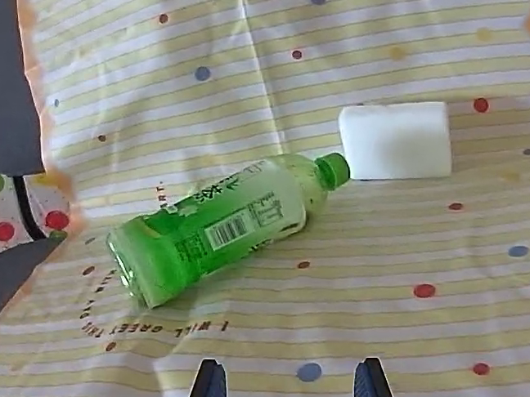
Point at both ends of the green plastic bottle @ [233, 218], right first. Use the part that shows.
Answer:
[346, 161] and [122, 277]
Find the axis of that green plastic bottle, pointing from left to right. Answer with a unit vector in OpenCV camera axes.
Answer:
(0.81, -0.42, 0.41)
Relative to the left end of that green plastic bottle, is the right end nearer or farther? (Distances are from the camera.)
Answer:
Farther
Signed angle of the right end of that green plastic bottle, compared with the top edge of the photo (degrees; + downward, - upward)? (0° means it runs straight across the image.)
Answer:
-28
